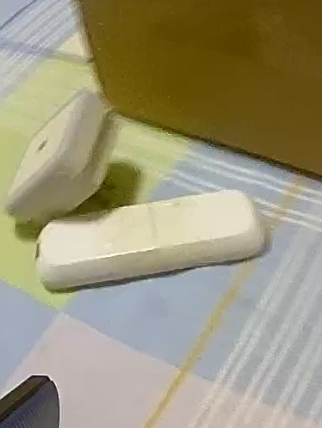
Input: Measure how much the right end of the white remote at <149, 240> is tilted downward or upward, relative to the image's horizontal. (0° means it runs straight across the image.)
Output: up by 12 degrees
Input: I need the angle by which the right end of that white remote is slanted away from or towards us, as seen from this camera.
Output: towards by 3 degrees
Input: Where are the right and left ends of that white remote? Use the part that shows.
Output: <262, 215> and <36, 264>
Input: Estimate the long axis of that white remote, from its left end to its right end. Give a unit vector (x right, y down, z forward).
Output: [0.98, -0.21, -0.02]
